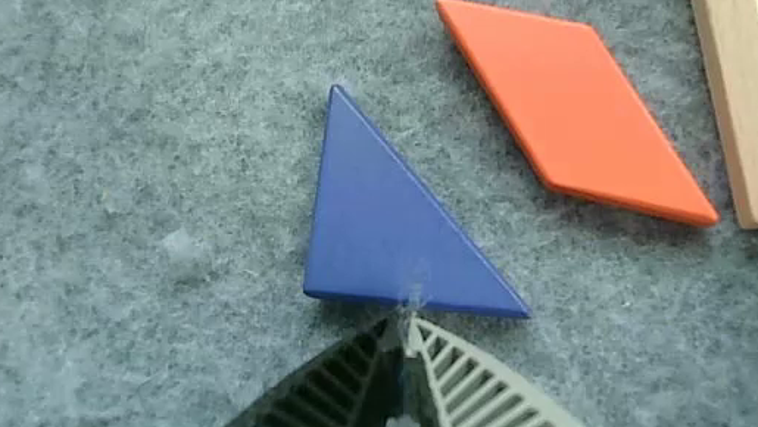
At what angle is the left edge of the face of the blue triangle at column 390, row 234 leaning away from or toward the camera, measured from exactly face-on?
Away by 8°
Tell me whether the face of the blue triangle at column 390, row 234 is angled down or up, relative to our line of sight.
Up
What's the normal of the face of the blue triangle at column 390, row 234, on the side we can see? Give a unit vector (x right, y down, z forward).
[-0.15, -0.20, -0.97]
